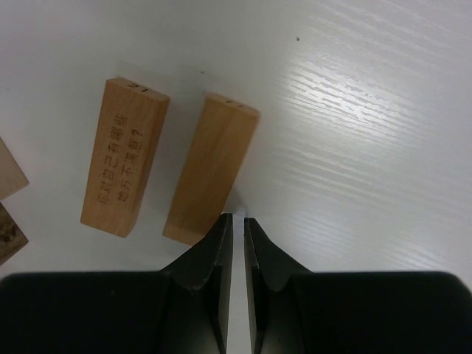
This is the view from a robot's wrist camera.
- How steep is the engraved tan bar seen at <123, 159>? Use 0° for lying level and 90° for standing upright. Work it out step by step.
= Ends: upper <138, 82>; lower <108, 235>
Axis, lower to upper (right, down, forward): [0.32, -0.87, -0.37]
Up: [-0.06, 0.38, -0.92]
Result: 0 deg
